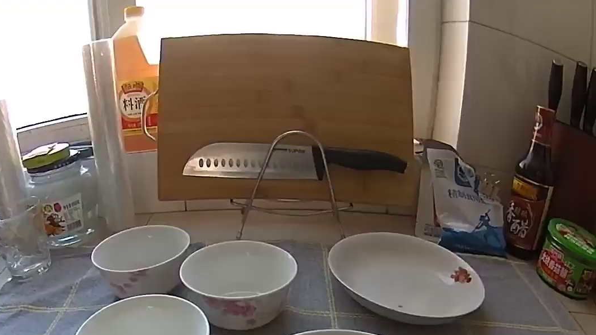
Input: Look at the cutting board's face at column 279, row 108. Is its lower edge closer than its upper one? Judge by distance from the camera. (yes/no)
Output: yes
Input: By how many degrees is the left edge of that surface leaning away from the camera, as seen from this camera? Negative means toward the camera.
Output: -3
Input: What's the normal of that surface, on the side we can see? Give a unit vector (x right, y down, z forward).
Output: [0.09, -0.12, -0.99]
